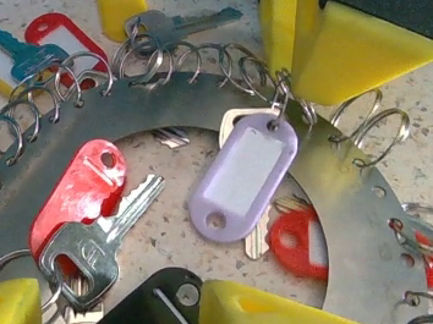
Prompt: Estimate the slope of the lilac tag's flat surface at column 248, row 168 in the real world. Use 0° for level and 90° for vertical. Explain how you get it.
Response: Normal (right, down, forward): x=0.06, y=-0.40, z=-0.91
Up: x=0.08, y=-0.52, z=-0.85
Result: 8°.

